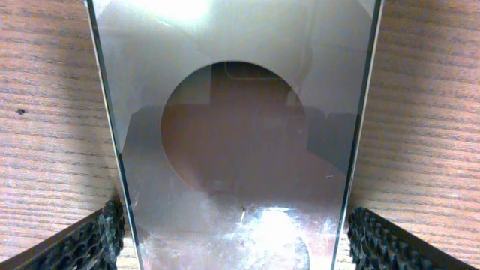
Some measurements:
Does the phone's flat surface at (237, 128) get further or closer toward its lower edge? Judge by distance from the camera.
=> Further.
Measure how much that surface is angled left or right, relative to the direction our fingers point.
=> Right by 1°.
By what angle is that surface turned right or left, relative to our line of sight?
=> Left by 1°.
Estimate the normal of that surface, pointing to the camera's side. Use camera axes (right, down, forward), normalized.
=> x=0.00, y=0.33, z=-0.94
